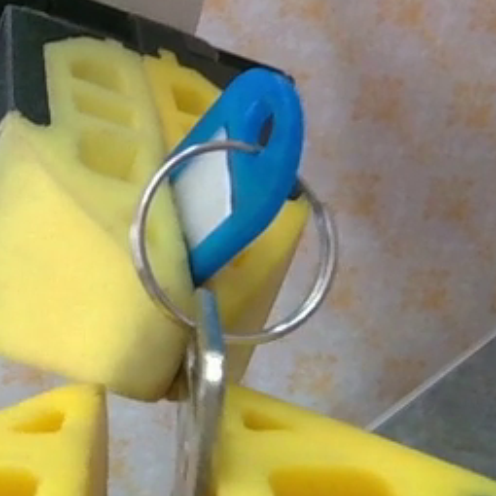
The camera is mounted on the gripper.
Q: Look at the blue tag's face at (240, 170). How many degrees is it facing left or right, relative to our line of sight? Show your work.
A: Normal (right, down, forward): [-0.82, -0.21, -0.53]
Result: 59 deg left.
